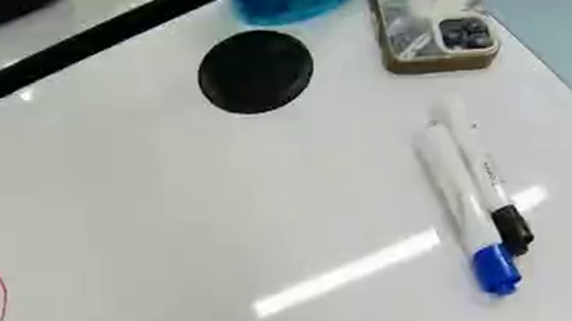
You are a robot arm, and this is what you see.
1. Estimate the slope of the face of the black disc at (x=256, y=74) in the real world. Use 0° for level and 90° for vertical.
1 degree
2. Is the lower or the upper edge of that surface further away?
upper
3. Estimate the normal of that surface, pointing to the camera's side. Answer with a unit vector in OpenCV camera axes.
x=0.09, y=-0.70, z=-0.71
